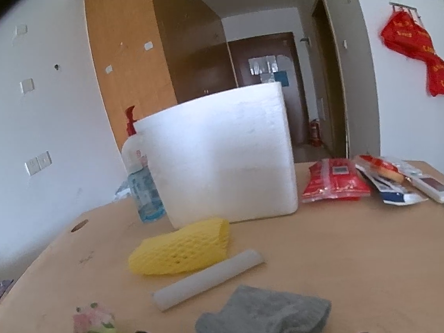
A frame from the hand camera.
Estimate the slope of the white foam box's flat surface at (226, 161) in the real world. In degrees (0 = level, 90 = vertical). 89 degrees.
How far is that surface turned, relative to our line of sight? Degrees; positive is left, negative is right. 10
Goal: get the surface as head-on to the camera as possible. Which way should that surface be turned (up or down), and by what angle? Turn it up by 17 degrees.
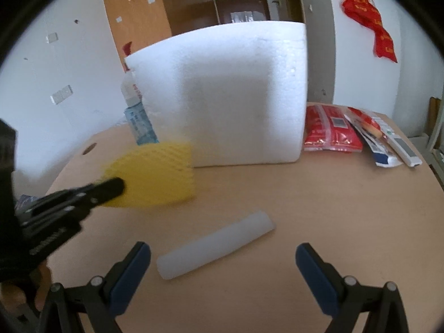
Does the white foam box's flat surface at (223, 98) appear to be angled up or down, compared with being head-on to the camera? Down.
